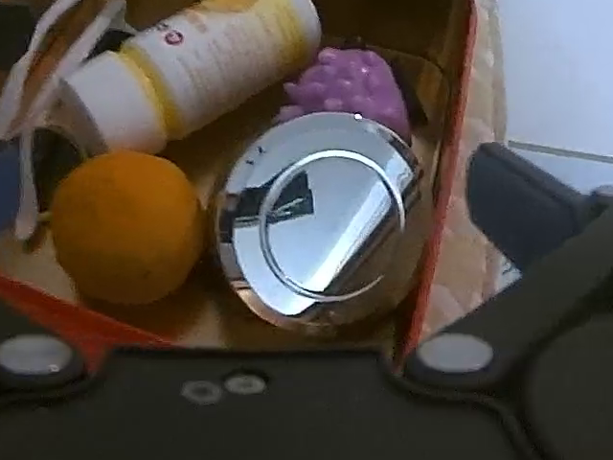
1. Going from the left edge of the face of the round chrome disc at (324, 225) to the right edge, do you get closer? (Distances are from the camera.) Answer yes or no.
no
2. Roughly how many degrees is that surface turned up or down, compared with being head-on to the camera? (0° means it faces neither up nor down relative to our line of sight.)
3 deg down
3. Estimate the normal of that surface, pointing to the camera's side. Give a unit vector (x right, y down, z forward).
(0.16, 0.06, -0.98)
